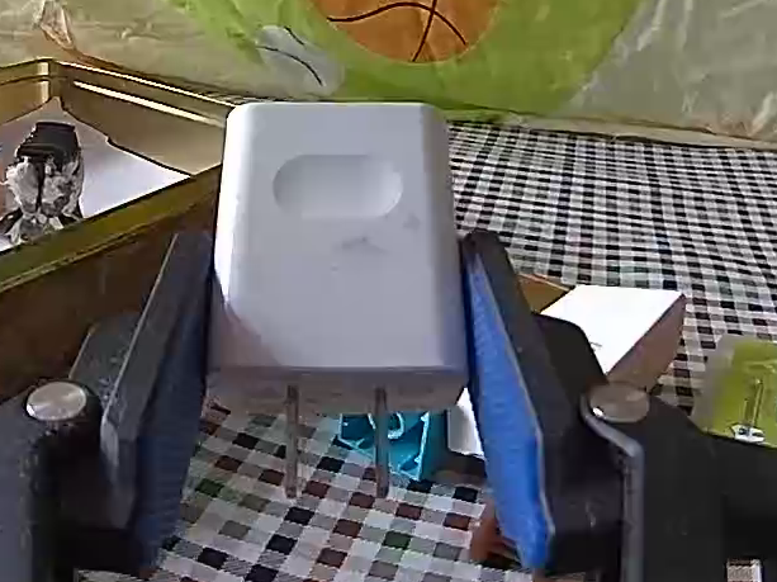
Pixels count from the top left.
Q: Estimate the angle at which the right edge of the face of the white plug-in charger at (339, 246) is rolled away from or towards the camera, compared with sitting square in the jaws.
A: 0 degrees
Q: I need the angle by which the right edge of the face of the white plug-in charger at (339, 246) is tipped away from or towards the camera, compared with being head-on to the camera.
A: 1 degree away from the camera
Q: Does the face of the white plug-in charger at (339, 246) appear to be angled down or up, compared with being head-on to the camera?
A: up
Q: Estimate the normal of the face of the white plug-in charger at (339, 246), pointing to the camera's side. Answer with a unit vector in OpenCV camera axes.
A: (0.07, -0.41, -0.91)
